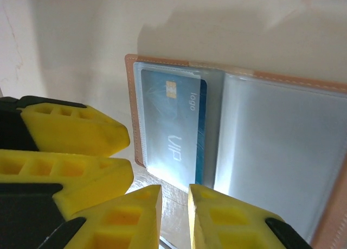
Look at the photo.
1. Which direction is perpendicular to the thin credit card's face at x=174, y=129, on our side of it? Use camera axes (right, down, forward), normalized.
[-0.63, 0.34, -0.70]
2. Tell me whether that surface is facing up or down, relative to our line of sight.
down
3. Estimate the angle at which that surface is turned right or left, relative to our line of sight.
42° left
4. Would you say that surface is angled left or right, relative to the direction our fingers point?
left
